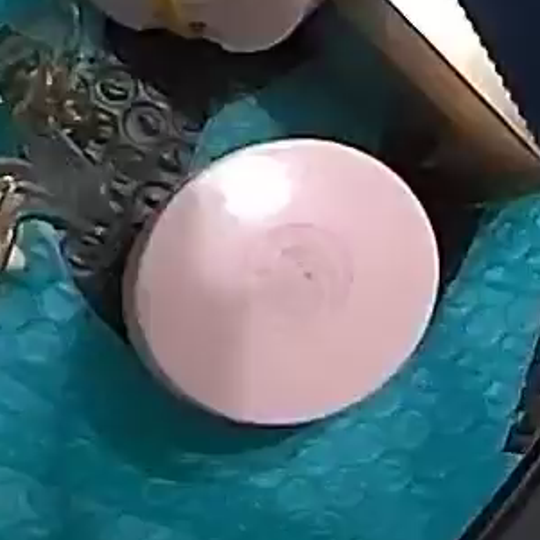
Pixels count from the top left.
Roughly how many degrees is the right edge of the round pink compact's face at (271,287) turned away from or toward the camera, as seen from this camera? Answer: Away from the camera by 18 degrees
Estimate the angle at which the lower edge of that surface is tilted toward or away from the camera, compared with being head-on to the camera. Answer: Away from the camera by 1 degree
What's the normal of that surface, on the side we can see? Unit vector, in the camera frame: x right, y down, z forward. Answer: x=0.31, y=0.00, z=-0.95
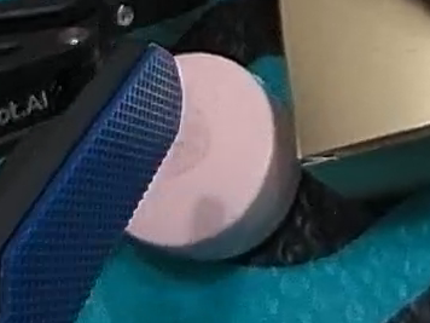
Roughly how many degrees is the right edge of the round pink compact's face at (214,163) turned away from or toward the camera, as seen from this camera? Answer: Toward the camera by 32 degrees
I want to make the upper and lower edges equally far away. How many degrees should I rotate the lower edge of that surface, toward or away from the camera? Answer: Turn it away from the camera by 17 degrees
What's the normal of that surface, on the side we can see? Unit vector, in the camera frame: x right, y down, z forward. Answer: x=-0.51, y=-0.26, z=-0.82
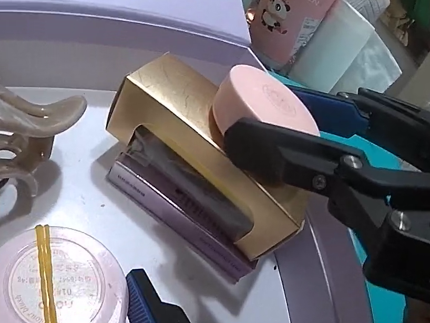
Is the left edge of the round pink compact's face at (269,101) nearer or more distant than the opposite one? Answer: Nearer
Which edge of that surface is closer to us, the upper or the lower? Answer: The lower edge
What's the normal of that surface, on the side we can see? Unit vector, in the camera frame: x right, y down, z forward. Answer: x=0.50, y=-0.57, z=-0.65
